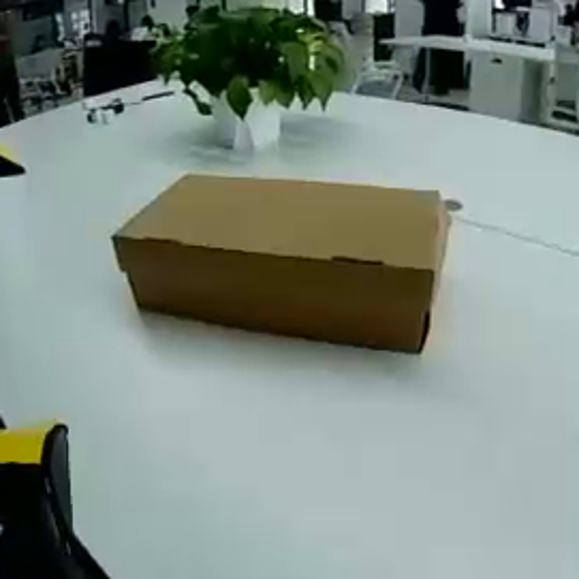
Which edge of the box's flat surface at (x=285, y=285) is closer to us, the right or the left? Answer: right
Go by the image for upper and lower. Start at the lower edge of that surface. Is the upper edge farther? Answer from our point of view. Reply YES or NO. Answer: NO
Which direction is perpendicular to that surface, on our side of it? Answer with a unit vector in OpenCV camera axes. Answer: [-0.29, 0.61, -0.74]
